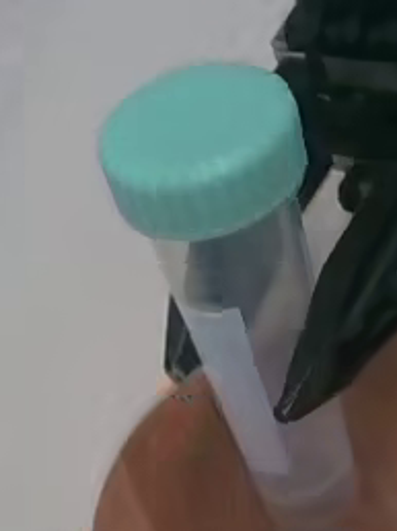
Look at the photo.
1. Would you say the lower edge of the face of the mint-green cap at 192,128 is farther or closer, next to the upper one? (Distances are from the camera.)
Closer.
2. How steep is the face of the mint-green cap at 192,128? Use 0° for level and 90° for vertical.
1°.
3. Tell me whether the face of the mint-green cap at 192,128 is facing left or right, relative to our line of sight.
Left.
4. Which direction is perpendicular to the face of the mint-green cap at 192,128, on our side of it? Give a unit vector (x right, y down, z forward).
[-0.27, -0.68, -0.68]
